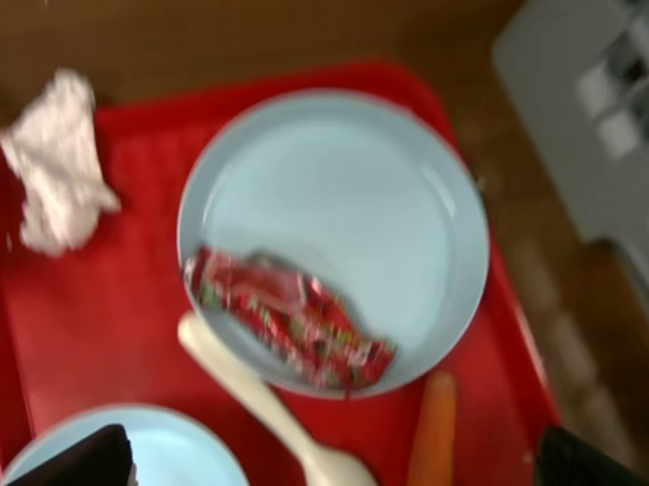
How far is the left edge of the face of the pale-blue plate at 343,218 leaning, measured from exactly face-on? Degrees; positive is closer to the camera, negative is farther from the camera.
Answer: 9
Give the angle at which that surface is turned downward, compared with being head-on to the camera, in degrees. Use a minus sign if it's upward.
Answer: -19
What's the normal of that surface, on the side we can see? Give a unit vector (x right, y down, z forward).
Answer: (0.12, -0.27, -0.95)
